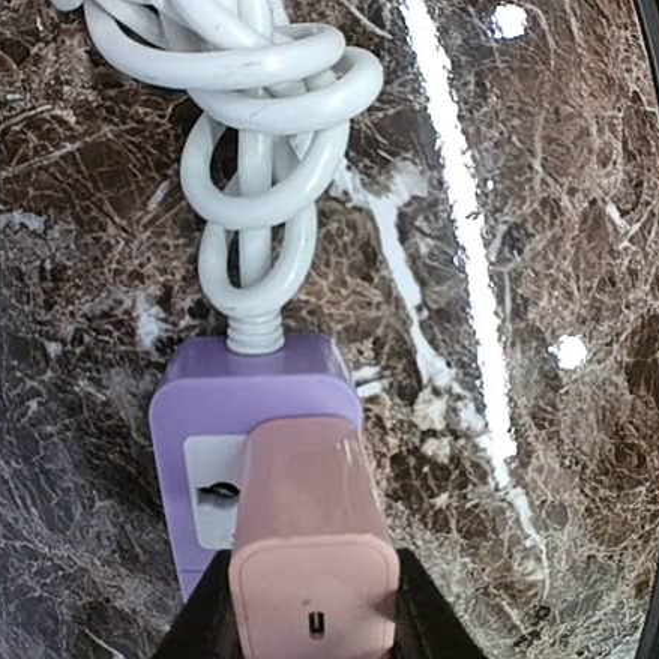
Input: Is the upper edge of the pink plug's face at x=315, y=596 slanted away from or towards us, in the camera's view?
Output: Towards
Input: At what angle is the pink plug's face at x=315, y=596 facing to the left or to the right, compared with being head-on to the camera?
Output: Right by 4°
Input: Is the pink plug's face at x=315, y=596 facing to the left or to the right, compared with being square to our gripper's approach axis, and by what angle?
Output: Right by 3°
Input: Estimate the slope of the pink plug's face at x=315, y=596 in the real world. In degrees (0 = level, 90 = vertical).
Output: 3°
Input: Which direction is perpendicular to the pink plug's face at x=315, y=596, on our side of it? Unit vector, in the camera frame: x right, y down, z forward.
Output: x=0.08, y=0.22, z=-0.97
